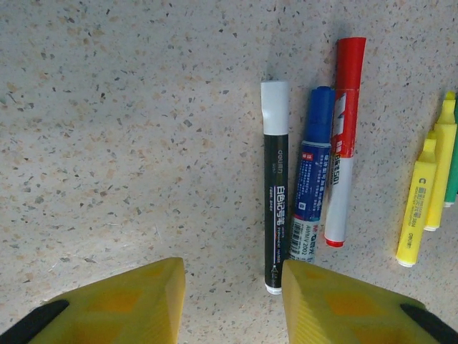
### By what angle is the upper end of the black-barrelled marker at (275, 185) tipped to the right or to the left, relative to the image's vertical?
0 degrees.

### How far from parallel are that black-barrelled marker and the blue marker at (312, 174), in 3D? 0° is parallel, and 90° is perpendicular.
9 degrees.

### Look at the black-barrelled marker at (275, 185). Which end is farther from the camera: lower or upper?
Lower.

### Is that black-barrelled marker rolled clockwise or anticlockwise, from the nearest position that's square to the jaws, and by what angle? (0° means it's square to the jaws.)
2 degrees anticlockwise.

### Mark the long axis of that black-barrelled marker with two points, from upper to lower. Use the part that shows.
(275, 80) and (274, 294)

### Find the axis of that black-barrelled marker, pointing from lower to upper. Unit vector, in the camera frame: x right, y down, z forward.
x=-0.04, y=-0.96, z=-0.28

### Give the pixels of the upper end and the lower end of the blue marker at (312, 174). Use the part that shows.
(322, 86) and (302, 261)

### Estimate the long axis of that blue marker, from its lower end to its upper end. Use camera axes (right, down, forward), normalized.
x=0.07, y=-0.98, z=-0.17

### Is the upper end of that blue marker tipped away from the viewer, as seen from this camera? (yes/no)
No.

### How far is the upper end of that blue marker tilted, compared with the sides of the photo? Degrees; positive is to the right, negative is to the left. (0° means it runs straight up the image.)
7

